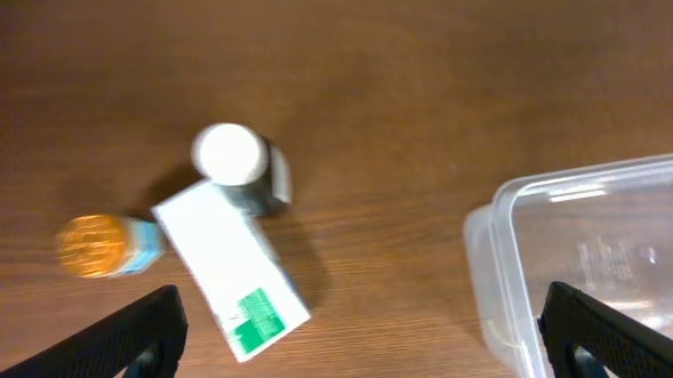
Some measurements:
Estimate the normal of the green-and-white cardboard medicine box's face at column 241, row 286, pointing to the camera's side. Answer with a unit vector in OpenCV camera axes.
x=0.02, y=-0.12, z=-0.99
